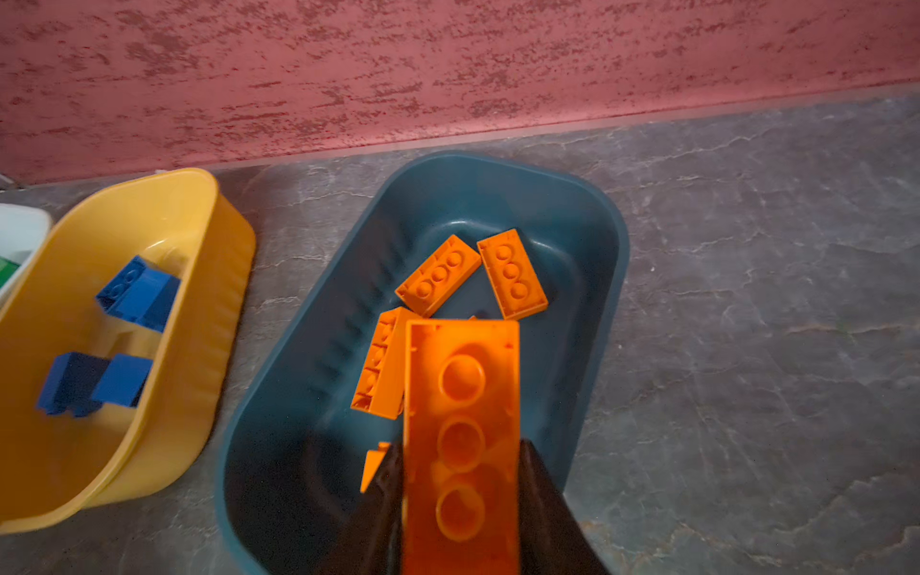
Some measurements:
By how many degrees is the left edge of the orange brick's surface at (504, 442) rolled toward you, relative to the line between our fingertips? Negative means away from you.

3

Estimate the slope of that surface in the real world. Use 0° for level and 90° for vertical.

21°

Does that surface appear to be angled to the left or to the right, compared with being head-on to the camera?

to the right

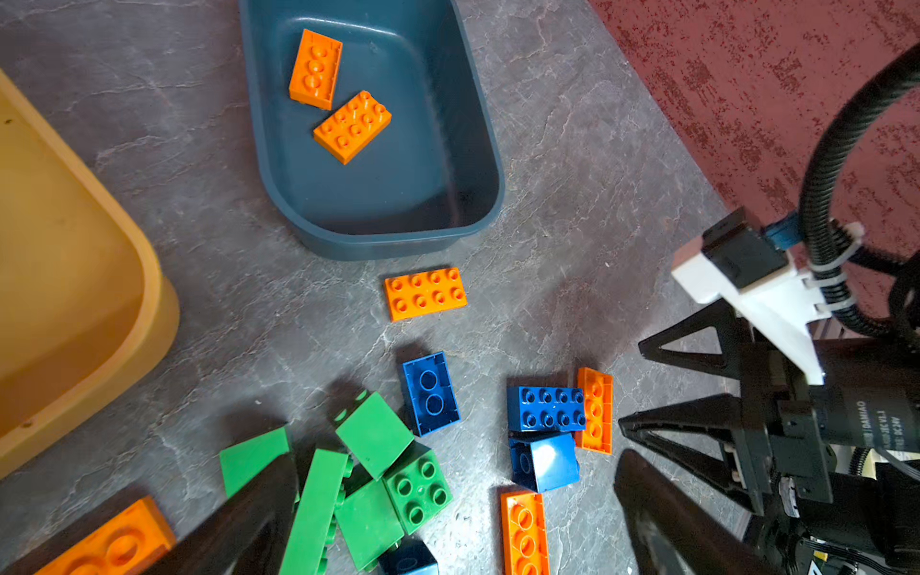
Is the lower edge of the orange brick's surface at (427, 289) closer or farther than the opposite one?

closer

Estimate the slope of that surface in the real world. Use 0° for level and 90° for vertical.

1°

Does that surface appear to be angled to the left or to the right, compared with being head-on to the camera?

to the right

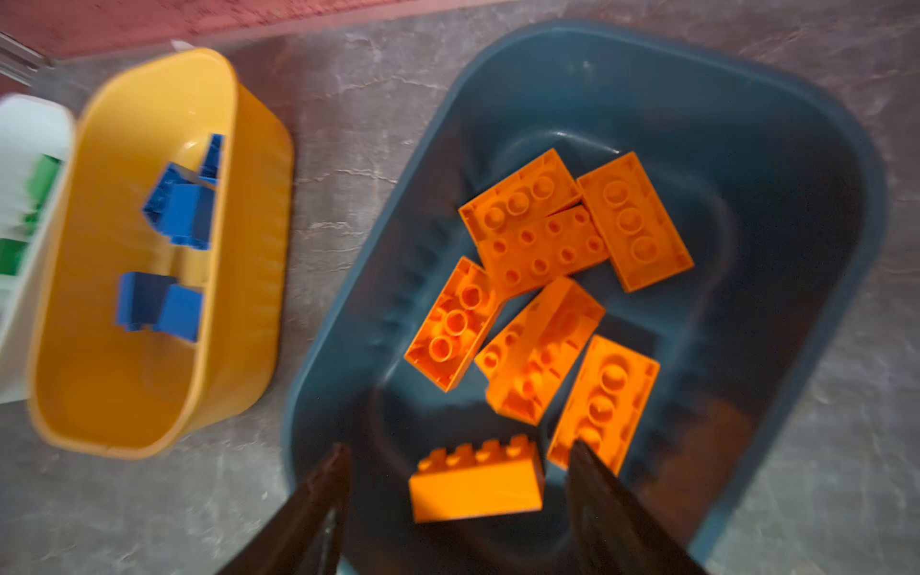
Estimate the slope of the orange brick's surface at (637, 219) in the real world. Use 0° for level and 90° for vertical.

8°

